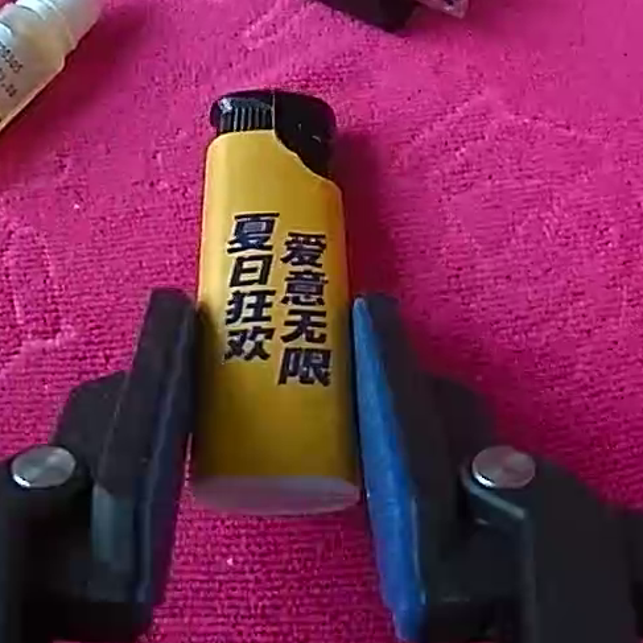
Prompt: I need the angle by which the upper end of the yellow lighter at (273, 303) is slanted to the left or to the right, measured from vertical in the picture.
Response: to the left by 2 degrees

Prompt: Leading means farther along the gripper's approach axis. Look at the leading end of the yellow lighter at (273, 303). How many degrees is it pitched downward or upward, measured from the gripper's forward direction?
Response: upward by 27 degrees

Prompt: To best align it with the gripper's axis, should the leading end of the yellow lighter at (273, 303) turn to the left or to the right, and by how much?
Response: turn it to the right by 2 degrees

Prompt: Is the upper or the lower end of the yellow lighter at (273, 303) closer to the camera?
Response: the lower end

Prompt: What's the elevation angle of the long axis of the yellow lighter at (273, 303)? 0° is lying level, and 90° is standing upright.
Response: 7 degrees

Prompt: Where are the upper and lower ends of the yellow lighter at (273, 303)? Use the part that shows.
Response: (266, 90) and (281, 515)

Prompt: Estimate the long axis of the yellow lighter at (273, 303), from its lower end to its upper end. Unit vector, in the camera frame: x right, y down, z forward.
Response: (-0.07, -0.84, 0.53)

